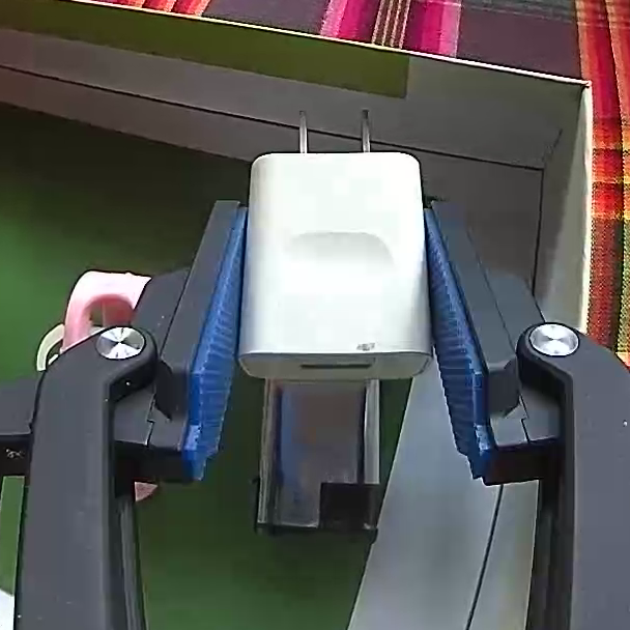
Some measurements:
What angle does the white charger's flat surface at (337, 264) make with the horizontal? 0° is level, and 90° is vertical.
3 degrees
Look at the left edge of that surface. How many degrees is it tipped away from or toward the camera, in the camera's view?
2 degrees toward
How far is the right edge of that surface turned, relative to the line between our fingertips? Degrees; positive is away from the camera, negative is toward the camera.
1
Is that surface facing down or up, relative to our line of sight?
Up
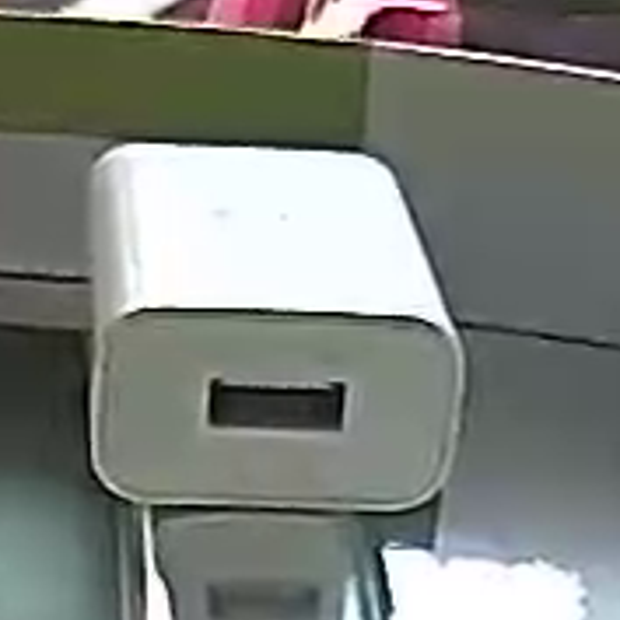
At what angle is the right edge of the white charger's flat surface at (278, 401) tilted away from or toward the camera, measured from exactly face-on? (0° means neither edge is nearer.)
7 degrees away
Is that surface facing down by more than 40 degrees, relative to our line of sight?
No
